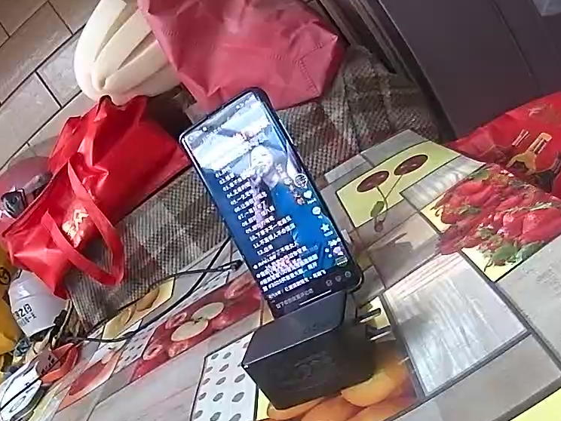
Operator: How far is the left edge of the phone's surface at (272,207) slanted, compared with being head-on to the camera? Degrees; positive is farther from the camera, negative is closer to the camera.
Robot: 20
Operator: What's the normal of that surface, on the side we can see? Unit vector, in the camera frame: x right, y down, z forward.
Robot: x=-0.32, y=0.08, z=-0.94
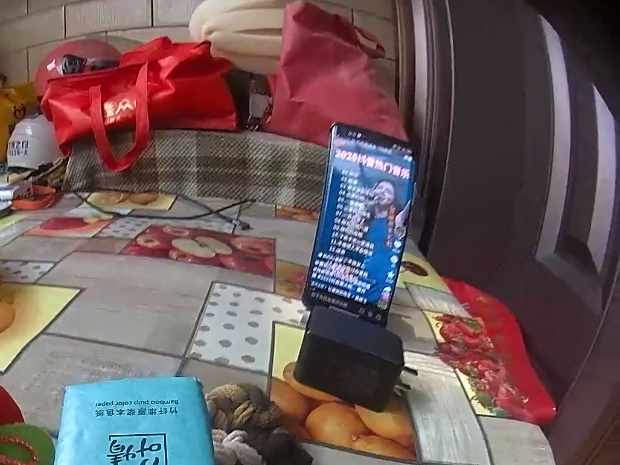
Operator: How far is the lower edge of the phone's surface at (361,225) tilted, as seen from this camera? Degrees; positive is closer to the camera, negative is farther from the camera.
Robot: 5
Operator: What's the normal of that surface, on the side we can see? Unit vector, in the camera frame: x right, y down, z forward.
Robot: x=-0.06, y=-0.07, z=-1.00
